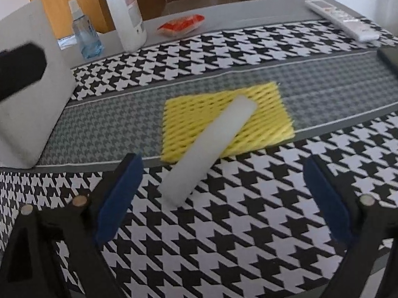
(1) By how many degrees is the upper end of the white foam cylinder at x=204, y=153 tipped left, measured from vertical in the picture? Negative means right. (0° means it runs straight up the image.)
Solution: -40
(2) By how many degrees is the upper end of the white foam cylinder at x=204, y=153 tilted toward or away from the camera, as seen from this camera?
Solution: Away by 14 degrees
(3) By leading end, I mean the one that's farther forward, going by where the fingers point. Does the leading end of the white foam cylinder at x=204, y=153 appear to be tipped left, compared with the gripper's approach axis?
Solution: No
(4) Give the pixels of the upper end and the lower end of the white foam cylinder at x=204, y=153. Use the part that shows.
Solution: x=249, y=97 and x=158, y=207
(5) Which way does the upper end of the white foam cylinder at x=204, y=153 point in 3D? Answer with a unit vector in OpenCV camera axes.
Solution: x=0.63, y=-0.75, z=0.21
